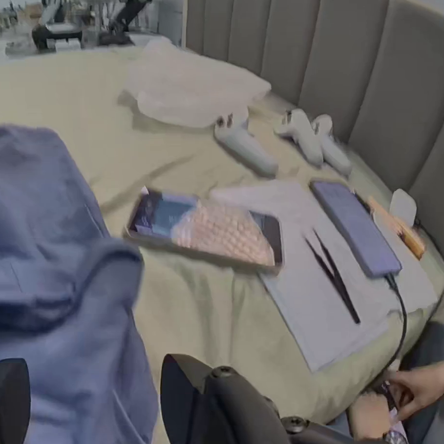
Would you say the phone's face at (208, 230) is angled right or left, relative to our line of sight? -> Right.
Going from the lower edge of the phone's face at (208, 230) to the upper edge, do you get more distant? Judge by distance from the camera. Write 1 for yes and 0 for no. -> 1
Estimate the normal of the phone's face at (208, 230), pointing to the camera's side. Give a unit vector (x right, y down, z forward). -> (0.26, -0.71, -0.66)
